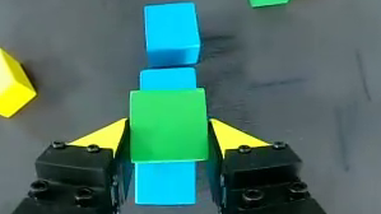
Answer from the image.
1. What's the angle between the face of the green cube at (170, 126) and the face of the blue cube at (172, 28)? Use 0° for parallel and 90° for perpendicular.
7°
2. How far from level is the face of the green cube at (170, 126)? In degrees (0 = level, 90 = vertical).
3°
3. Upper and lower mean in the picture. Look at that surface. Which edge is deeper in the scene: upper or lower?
the upper edge
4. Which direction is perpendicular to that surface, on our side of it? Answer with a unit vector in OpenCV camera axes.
x=0.06, y=-0.24, z=-0.97
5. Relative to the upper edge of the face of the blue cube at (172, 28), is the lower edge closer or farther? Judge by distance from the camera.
closer
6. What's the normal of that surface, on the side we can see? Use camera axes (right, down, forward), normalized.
x=0.04, y=-0.12, z=-0.99
